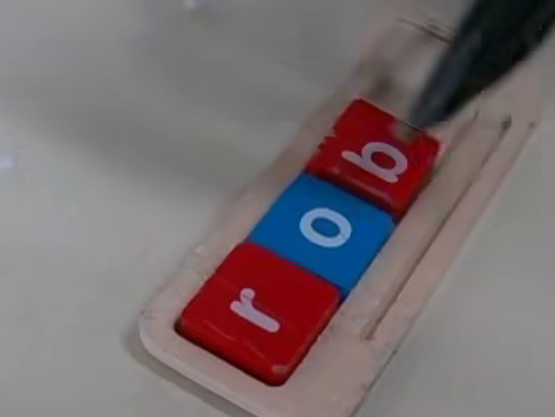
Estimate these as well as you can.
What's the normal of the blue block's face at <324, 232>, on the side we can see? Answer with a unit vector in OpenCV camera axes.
x=0.10, y=-0.69, z=-0.72

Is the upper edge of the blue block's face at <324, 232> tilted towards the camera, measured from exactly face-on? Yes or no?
no

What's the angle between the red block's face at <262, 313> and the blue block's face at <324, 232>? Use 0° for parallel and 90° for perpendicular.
1 deg

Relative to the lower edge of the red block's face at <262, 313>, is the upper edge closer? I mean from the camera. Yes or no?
no

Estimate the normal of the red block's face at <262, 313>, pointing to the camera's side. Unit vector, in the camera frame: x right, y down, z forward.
x=0.09, y=-0.70, z=-0.71

